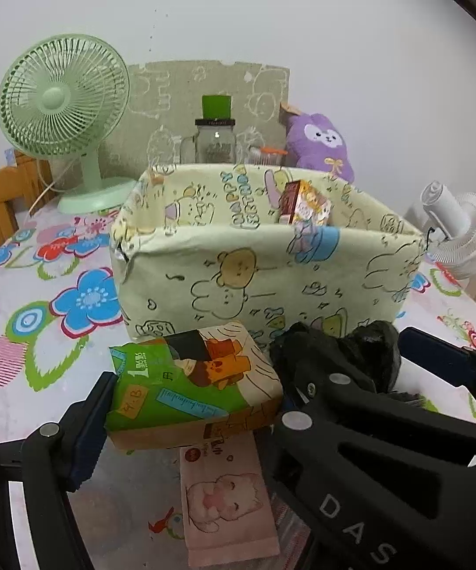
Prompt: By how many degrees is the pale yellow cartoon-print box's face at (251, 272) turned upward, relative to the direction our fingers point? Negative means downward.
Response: -27

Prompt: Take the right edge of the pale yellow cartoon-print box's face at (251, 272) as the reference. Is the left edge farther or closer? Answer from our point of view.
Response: Closer

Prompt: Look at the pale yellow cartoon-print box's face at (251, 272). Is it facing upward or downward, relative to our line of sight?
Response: Down

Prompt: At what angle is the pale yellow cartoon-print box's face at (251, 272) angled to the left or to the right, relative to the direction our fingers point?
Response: Right by 4°

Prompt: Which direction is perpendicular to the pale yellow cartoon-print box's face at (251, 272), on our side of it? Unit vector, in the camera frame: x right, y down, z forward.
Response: (0.19, 0.61, -0.77)

